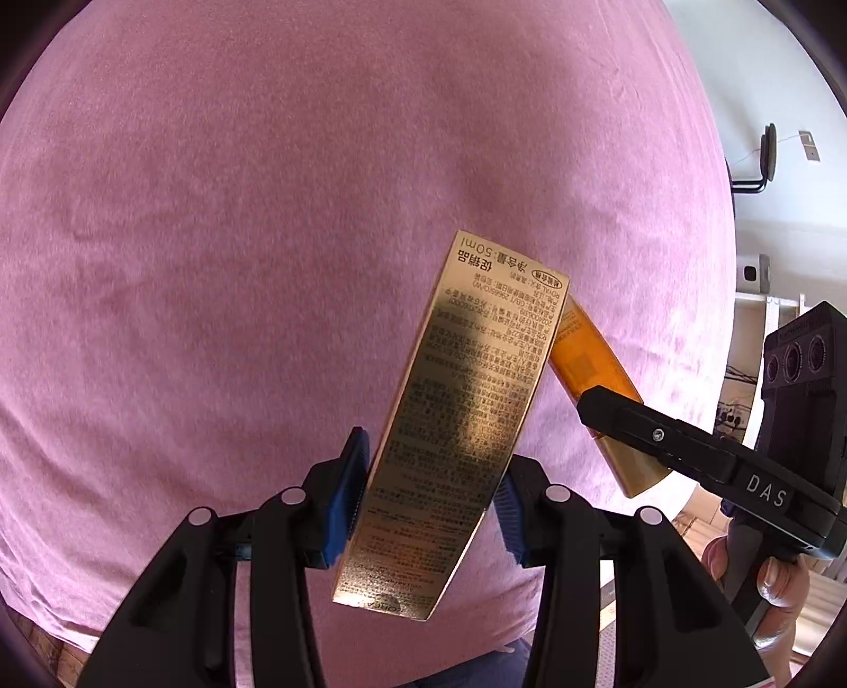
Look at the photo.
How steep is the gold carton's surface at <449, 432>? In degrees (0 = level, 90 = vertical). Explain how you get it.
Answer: Normal (right, down, forward): [0.06, -0.03, -1.00]
Up: [0.39, 0.14, -0.91]
Result: 22 degrees.
